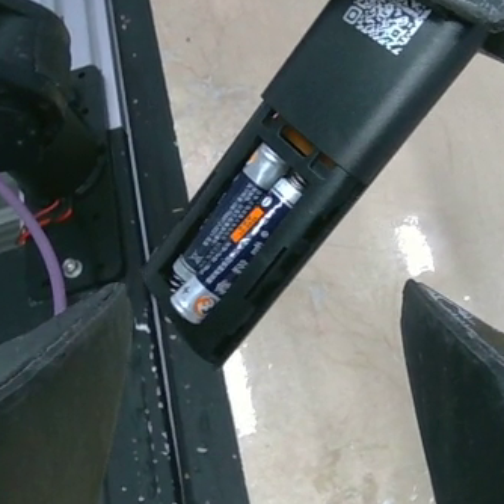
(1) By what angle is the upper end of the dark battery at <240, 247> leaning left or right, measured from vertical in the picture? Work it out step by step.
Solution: Ends: upper <297, 178>; lower <183, 317>
Result: right by 40 deg
